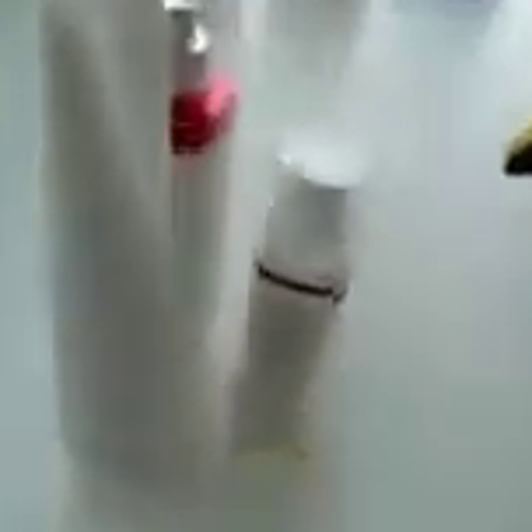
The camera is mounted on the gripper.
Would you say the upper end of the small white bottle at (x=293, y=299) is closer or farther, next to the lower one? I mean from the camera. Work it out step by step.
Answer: Ends: upper (x=326, y=145); lower (x=255, y=453)
Axis, lower to upper (right, down, forward): [0.15, -0.79, -0.59]
Result: Closer.
